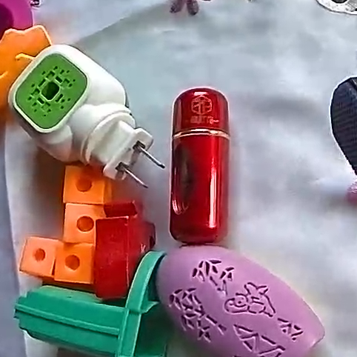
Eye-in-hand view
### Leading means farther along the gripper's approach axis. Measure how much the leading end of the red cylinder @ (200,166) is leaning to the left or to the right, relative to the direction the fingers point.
3° right

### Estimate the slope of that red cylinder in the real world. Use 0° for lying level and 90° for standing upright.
1°

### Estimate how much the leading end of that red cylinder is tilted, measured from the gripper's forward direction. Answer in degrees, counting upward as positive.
33

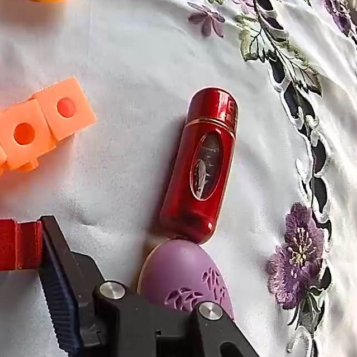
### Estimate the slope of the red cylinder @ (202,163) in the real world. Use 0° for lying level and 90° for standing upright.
0°

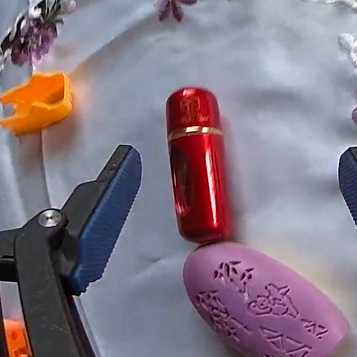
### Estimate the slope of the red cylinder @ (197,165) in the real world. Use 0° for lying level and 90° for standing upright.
1°

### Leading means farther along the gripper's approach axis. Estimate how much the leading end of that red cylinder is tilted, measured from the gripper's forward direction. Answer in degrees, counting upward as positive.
48

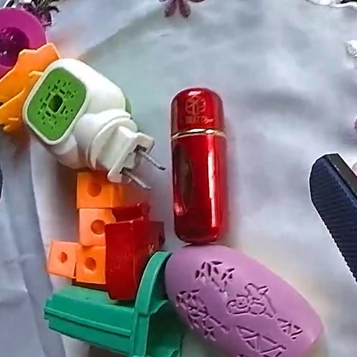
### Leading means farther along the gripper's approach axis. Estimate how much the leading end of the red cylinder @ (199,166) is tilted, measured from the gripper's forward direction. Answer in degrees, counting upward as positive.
46

